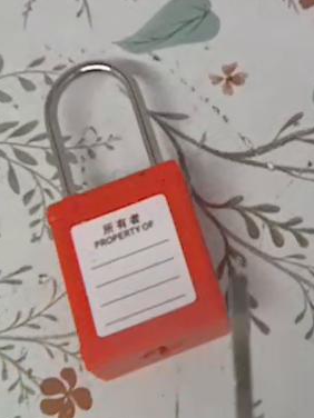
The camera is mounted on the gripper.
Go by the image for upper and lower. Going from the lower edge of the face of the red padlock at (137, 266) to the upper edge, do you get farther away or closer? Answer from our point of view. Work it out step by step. Normal (right, down, forward): [-0.19, -0.33, -0.92]
Result: farther away
